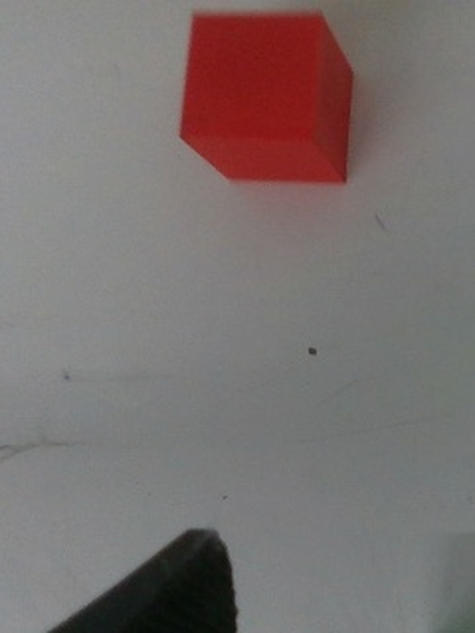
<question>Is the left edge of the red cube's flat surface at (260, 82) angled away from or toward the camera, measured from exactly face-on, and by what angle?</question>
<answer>away by 19 degrees</answer>
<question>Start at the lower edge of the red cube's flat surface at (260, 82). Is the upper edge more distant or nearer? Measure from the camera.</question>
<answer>more distant</answer>
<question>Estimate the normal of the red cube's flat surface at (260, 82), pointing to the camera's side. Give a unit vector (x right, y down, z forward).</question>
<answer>[-0.33, -0.20, -0.92]</answer>
